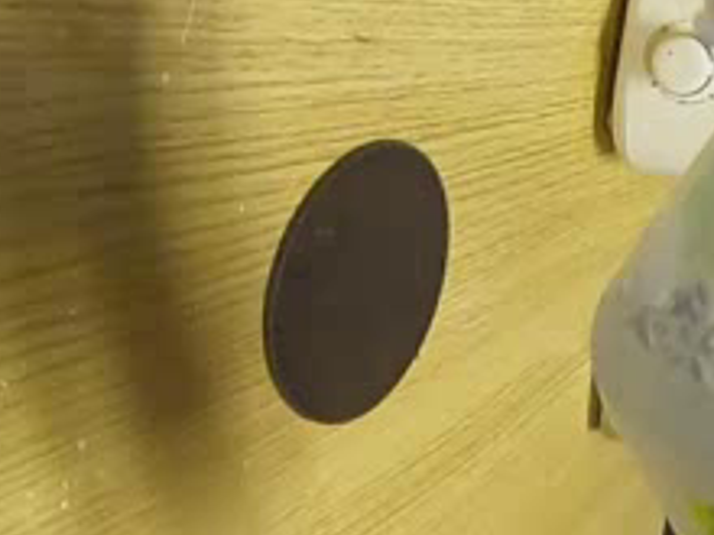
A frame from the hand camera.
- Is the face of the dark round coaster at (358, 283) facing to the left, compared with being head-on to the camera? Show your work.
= Normal (right, down, forward): x=0.81, y=0.24, z=-0.54
Result: no
